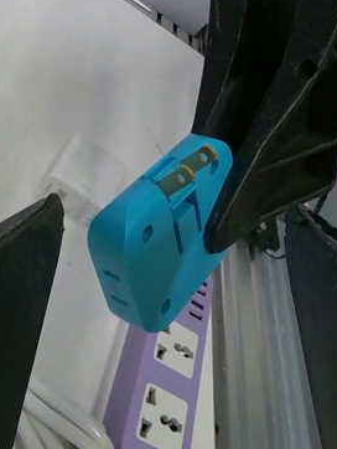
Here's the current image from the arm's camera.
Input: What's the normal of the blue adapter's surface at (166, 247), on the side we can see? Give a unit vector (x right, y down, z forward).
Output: x=0.79, y=0.26, z=-0.56
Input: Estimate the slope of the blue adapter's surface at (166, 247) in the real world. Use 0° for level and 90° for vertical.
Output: 44°
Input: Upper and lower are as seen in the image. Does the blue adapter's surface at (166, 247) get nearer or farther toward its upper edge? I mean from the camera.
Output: Nearer
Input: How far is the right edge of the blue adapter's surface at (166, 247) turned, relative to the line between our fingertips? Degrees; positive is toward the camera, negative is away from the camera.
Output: -55
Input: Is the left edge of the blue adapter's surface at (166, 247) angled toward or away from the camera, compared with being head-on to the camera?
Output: Toward the camera
